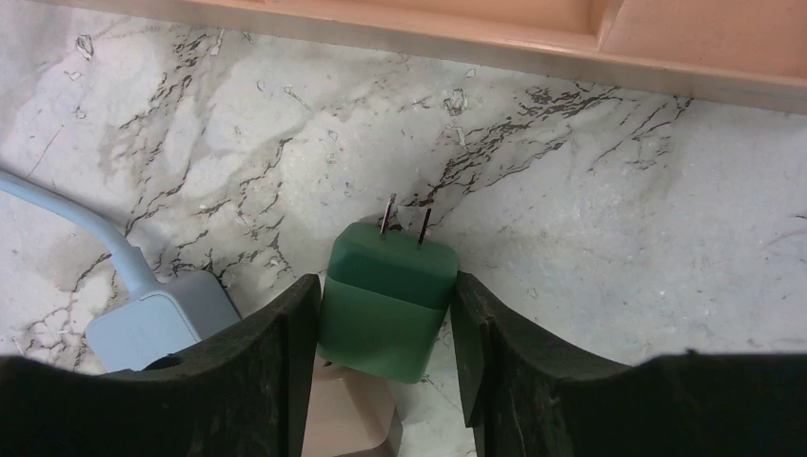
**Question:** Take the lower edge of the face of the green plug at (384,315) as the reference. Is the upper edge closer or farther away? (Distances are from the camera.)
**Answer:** closer

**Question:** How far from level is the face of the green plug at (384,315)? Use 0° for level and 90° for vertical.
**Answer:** 4 degrees

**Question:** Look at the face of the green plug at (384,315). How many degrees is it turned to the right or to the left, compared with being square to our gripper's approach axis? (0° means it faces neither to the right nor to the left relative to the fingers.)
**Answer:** left by 5 degrees

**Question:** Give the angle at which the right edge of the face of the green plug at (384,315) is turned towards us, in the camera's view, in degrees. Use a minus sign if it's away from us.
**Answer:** 6

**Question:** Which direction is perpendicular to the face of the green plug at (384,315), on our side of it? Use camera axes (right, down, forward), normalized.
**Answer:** (-0.06, 0.24, -0.97)

